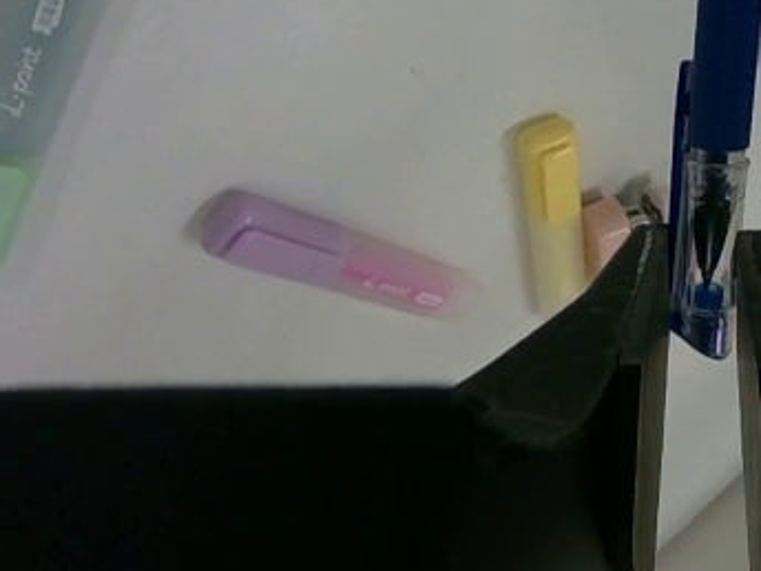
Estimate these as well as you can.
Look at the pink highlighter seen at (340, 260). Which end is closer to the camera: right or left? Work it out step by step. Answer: Ends: right (465, 299); left (205, 218)
Axis, left to right (right, down, forward): (0.73, 0.24, 0.64)
Result: Left.
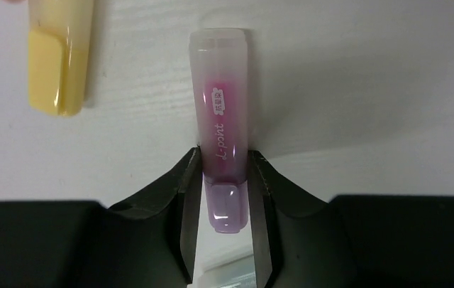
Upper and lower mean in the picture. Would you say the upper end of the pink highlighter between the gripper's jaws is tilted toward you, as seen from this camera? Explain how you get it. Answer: Ends: upper (215, 28); lower (229, 233)
Axis, lower to upper (right, down, forward): (-0.05, -0.83, -0.55)
Result: Yes.
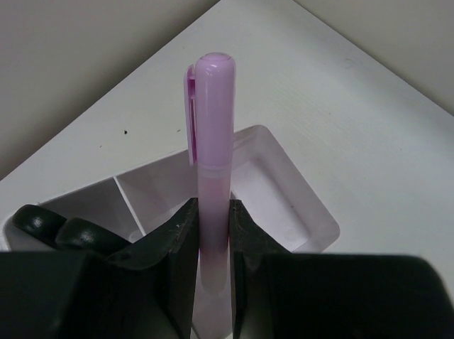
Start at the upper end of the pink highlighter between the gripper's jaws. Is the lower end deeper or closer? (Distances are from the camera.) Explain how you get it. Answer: Ends: lower (215, 293); upper (210, 52)
Axis, upper to lower (right, down, forward): (-0.01, 0.83, 0.56)
Result: Deeper.
